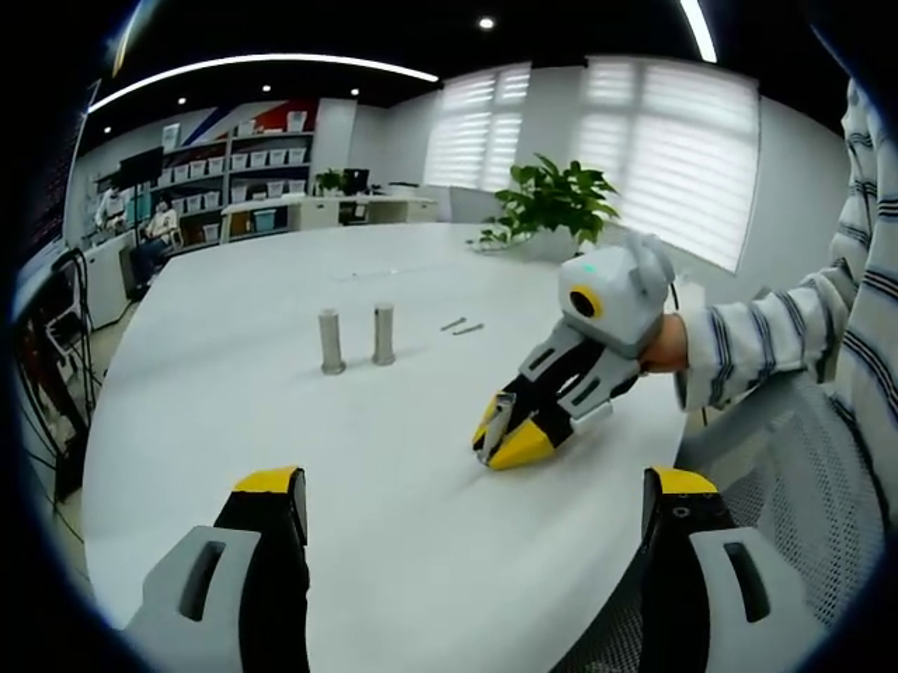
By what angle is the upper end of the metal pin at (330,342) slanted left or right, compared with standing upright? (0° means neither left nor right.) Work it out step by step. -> Ends: upper (328,310); lower (334,374)
Axis, lower to upper (right, down, forward): (0.11, -0.88, -0.47)
Up: (0.12, -0.87, -0.48)
Result: 0°.
